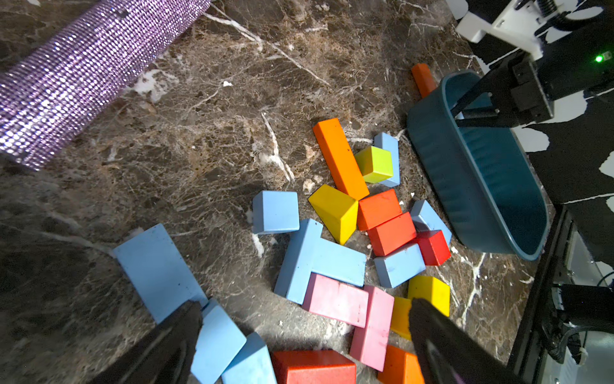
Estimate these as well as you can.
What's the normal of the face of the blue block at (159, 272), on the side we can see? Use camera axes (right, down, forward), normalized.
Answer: x=0.48, y=-0.25, z=-0.84
